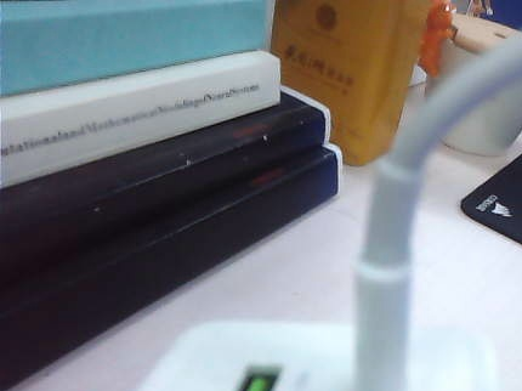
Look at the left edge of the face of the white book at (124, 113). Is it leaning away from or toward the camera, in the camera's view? toward
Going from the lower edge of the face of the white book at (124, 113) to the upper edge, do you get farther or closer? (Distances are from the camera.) closer
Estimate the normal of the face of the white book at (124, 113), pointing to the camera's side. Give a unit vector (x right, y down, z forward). x=0.77, y=0.24, z=-0.59
